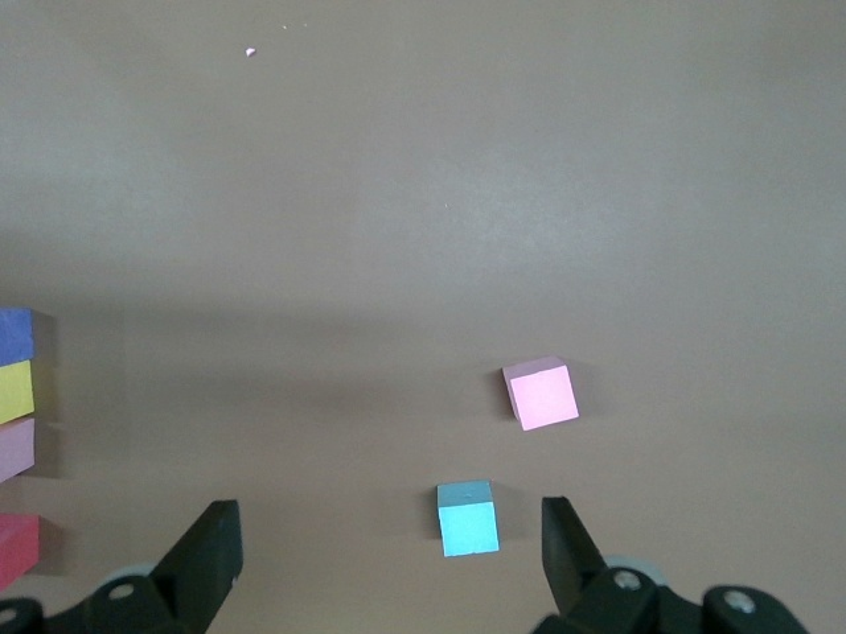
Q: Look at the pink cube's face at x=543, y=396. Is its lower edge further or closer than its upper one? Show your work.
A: Normal (right, down, forward): [-0.02, 0.09, -1.00]
Result: Further
